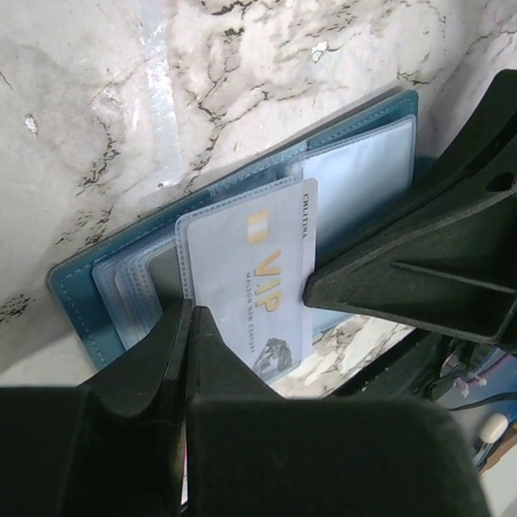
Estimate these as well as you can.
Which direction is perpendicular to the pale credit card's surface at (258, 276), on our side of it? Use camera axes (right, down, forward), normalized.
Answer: (0.62, 0.41, -0.67)
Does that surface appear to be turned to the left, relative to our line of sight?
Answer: no
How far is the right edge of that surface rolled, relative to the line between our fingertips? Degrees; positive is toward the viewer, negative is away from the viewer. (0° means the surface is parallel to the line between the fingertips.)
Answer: -33
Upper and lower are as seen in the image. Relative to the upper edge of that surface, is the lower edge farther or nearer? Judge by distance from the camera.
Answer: farther
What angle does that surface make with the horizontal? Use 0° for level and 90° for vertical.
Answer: 4 degrees
